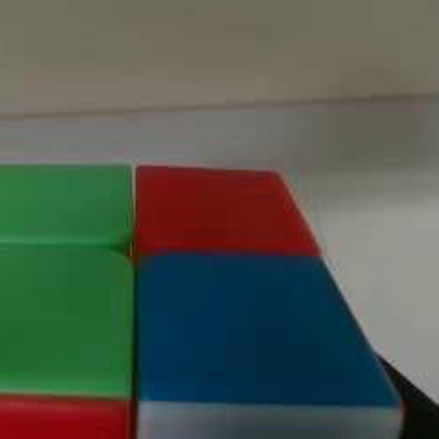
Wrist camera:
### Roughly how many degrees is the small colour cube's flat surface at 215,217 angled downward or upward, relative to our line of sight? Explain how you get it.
Normal (right, down, forward): (0.09, -0.83, -0.56)
Result: 56 deg upward

